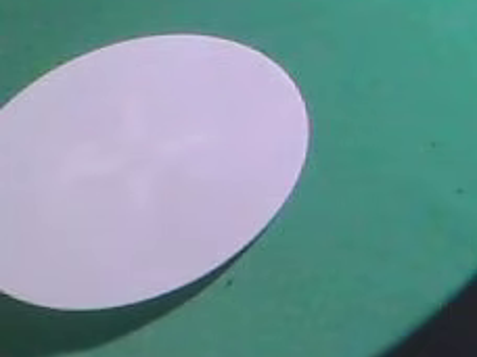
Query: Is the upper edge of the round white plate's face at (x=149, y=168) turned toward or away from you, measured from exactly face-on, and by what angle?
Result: Away from me by 37 degrees.
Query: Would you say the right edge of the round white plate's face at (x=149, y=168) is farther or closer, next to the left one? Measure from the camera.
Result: Closer.
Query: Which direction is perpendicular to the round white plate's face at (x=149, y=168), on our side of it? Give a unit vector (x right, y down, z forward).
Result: x=-0.20, y=-0.57, z=-0.80
